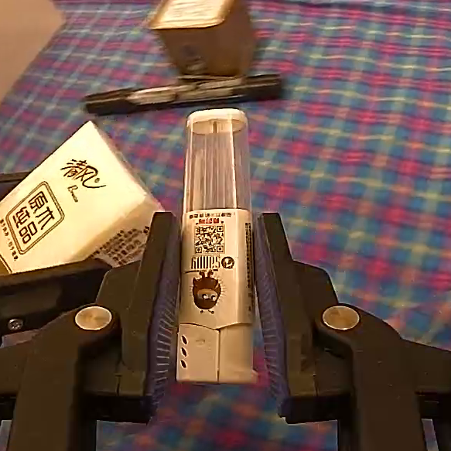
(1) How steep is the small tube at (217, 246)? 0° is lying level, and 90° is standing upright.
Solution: 0°
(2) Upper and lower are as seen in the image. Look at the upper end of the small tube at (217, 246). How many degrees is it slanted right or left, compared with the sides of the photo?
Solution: 1° right
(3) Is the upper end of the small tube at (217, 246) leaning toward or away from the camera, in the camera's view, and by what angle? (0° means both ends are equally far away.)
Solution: 28° away from the camera
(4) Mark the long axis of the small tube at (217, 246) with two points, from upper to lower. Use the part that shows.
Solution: (220, 109) and (213, 382)
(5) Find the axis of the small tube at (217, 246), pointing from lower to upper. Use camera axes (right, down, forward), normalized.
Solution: (0.01, -0.88, 0.48)
